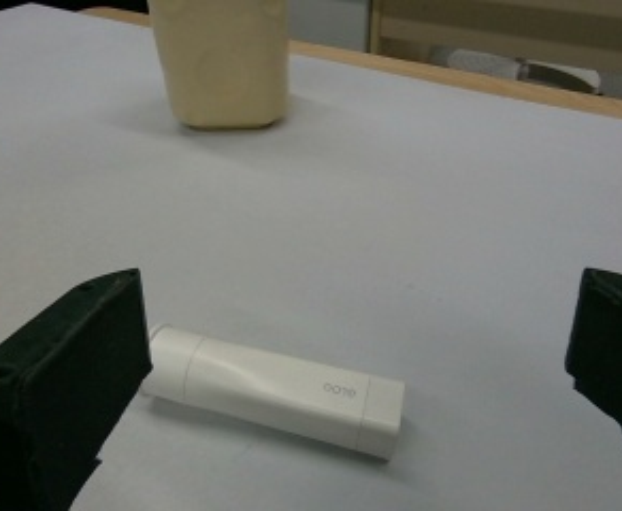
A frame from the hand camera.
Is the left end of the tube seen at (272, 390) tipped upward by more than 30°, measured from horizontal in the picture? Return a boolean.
False
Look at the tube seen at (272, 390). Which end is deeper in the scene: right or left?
Left.
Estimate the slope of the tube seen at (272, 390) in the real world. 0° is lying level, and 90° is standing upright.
3°.
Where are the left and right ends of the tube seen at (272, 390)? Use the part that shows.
(142, 356) and (401, 422)
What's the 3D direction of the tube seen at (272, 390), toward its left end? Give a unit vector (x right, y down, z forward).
x=-0.97, y=-0.20, z=0.16
